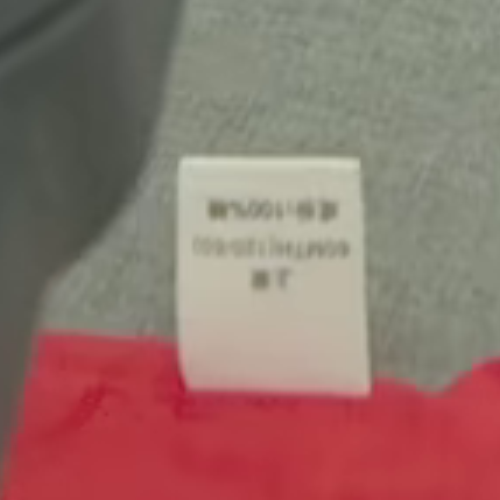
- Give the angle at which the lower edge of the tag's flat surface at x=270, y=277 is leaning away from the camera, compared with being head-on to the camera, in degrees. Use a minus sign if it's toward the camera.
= 17
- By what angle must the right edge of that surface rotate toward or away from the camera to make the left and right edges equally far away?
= turn it 3 deg away from the camera
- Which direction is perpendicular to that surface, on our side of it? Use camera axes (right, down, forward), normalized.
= [-0.06, 0.27, -0.96]
